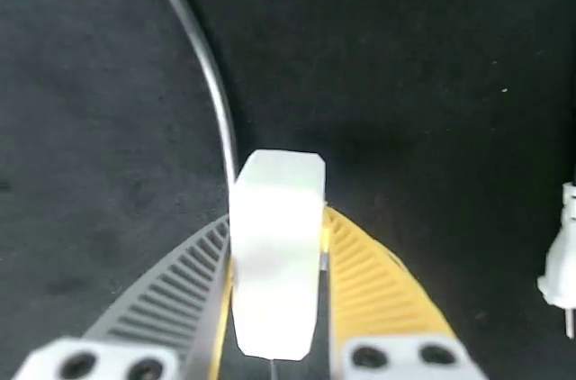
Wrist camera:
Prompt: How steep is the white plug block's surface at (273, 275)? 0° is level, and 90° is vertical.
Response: 3 degrees

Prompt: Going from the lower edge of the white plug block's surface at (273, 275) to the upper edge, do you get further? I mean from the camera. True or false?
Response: False

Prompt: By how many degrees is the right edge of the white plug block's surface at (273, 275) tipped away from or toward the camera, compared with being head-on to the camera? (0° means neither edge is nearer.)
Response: Toward by 7 degrees

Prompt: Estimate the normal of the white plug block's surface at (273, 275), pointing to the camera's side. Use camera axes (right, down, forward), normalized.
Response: x=-0.06, y=0.39, z=-0.92

